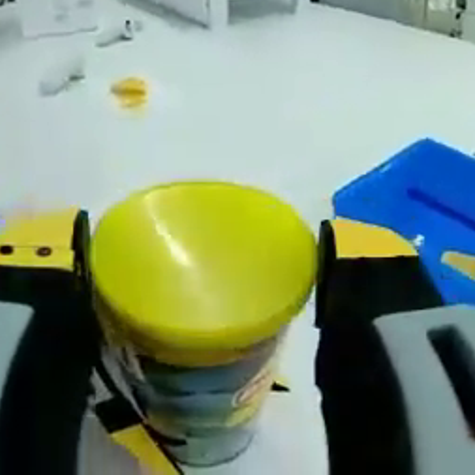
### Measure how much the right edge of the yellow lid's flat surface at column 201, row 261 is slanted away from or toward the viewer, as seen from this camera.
2° away.

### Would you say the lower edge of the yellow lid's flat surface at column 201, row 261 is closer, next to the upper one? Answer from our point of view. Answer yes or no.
Yes.

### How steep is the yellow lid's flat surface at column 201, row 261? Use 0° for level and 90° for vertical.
7°.

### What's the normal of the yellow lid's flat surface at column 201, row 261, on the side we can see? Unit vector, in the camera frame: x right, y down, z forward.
(0.08, -0.62, -0.78)

